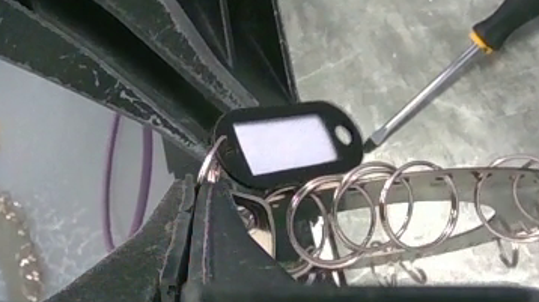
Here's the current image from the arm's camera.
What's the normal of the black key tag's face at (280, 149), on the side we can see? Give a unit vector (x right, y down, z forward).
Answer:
x=0.29, y=-0.47, z=-0.83
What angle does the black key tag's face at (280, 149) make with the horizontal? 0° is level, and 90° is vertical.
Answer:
53°
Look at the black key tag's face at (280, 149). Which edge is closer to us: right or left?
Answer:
the left edge
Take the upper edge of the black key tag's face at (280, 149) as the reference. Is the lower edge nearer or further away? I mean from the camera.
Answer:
nearer
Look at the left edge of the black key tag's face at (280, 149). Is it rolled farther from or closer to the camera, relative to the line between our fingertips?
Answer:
closer to the camera
